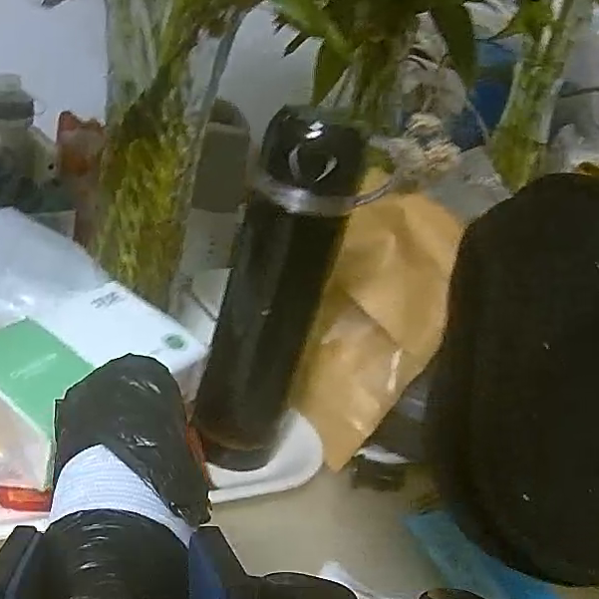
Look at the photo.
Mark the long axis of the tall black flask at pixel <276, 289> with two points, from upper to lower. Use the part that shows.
<322, 110> and <224, 467>
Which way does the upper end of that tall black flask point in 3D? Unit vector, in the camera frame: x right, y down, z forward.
(0.26, -0.88, -0.40)
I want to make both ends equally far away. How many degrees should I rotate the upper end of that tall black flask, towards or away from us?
turn it 25 degrees away from us
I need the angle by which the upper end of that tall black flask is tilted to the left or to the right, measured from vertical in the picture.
15 degrees right
